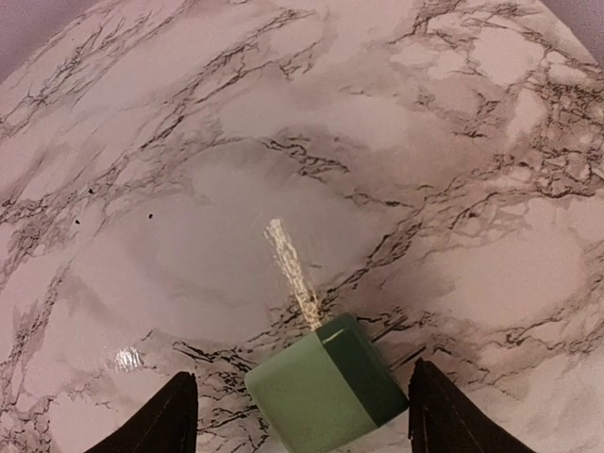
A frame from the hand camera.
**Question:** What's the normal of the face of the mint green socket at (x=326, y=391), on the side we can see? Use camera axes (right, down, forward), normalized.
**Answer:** x=-0.22, y=-0.24, z=-0.95

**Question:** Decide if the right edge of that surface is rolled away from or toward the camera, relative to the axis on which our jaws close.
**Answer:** toward

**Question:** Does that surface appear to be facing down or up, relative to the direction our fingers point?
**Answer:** up

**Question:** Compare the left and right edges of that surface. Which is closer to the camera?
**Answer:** right

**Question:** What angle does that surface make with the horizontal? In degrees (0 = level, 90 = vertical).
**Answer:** 4°

